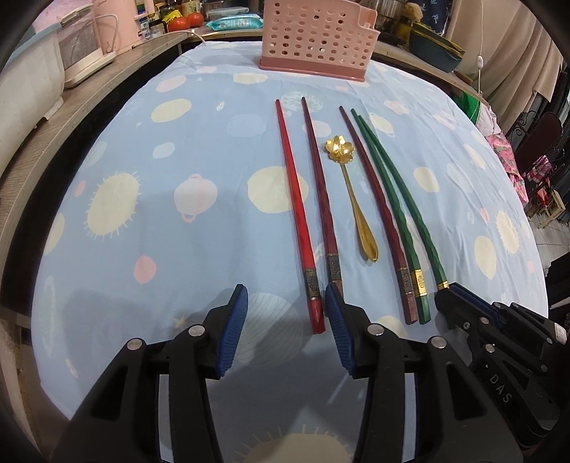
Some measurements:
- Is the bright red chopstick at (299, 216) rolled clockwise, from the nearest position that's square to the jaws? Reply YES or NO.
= NO
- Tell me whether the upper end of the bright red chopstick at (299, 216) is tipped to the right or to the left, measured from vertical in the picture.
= left
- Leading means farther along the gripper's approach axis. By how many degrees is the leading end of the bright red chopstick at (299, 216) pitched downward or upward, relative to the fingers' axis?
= 48° up
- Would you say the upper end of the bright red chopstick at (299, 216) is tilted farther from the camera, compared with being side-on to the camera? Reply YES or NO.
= YES
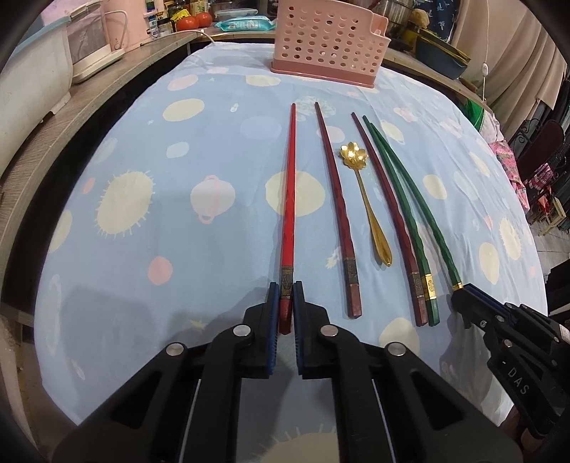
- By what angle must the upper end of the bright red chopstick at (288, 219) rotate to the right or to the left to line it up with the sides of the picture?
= turn it 2° left
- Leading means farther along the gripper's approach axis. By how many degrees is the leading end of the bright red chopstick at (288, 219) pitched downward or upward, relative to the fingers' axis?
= 45° up
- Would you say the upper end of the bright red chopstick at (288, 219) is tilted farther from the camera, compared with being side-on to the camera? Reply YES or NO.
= YES
